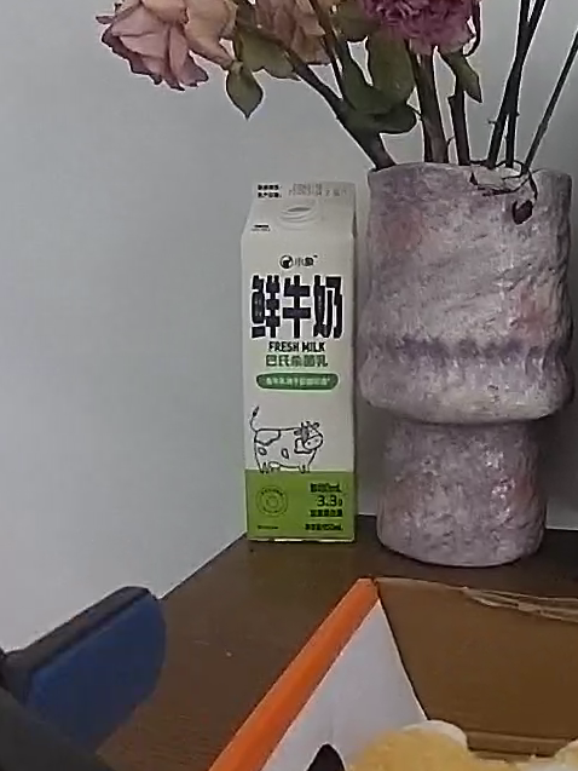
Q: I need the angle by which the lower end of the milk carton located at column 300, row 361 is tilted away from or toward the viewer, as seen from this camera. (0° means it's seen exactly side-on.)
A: 7° away from the viewer
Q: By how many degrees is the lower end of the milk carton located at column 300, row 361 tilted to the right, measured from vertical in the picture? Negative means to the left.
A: 1
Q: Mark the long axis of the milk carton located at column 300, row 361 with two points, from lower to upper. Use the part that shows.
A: column 304, row 540 and column 300, row 182
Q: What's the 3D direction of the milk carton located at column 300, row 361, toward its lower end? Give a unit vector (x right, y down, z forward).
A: [0.02, 0.99, 0.14]
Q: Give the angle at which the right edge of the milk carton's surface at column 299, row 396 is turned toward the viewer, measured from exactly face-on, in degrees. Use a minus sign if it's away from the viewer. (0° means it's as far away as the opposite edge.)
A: 7
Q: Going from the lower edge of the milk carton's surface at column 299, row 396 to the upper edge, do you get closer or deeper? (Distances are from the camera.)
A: Closer
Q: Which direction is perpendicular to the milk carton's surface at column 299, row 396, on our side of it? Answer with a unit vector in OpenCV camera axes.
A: [-0.13, 0.15, -0.98]
